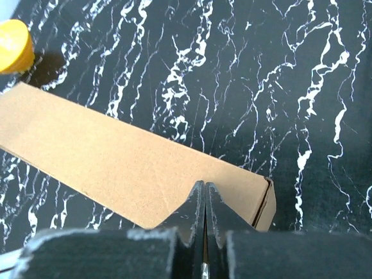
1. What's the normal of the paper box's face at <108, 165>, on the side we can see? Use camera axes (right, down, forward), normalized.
x=-0.30, y=-0.49, z=-0.82
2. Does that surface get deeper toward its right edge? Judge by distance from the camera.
No.
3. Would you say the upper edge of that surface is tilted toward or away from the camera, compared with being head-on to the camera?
Away from the camera.
